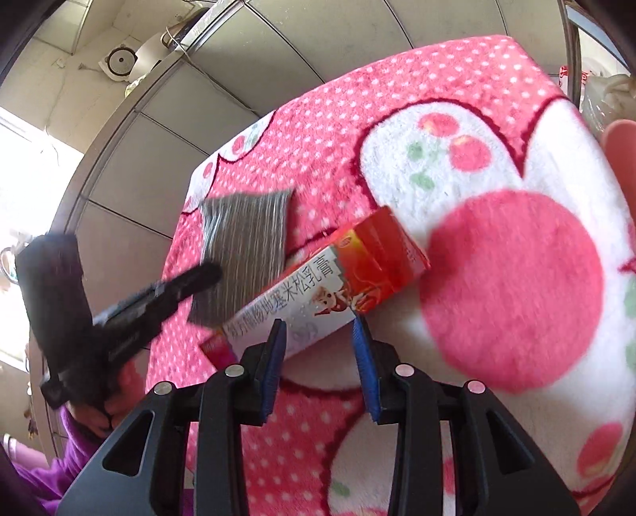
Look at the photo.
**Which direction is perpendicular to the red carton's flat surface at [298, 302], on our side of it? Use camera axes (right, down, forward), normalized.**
(-0.35, 0.00, -0.94)

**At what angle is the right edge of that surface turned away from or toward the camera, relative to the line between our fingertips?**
Toward by 20 degrees

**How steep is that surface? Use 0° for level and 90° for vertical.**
25 degrees

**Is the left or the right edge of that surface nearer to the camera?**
Right

